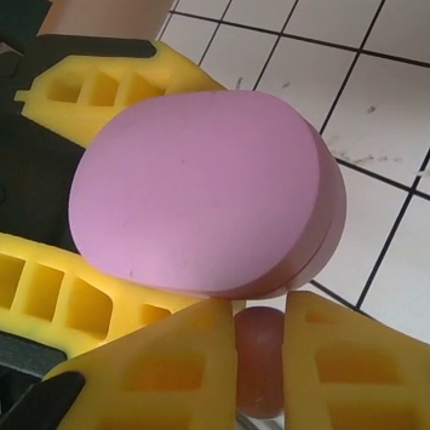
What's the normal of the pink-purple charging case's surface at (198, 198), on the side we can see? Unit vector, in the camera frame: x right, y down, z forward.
[-0.47, -0.18, -0.86]
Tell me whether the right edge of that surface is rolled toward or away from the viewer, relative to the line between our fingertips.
Toward
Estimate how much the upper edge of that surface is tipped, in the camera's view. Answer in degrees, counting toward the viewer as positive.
-14
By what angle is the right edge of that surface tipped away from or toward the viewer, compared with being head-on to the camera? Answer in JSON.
{"direction": "toward", "degrees": 31}
